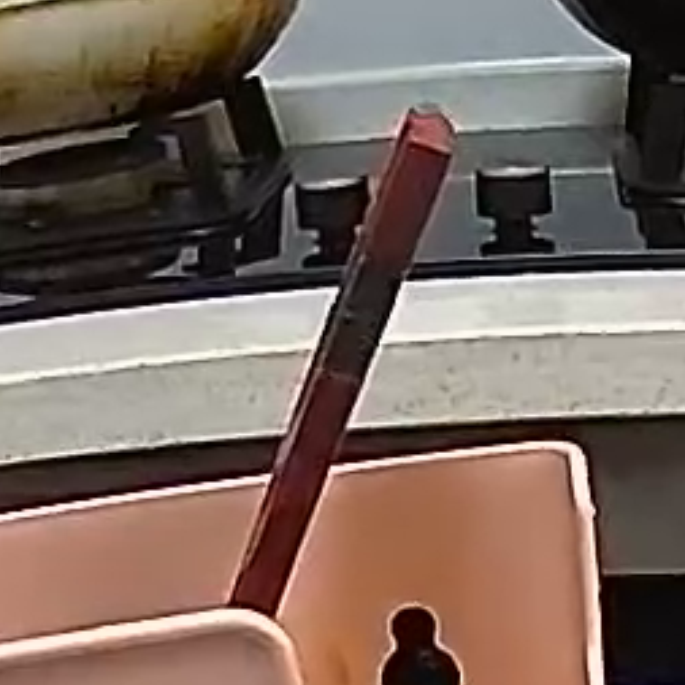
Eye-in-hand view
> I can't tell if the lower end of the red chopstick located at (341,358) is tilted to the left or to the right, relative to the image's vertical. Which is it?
to the left
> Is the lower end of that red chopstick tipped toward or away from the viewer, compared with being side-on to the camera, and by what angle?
away from the viewer by 18°
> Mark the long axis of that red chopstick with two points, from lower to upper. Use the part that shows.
(252,611) and (436,109)
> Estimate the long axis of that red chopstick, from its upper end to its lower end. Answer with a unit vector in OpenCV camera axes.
[-0.31, 0.90, 0.30]
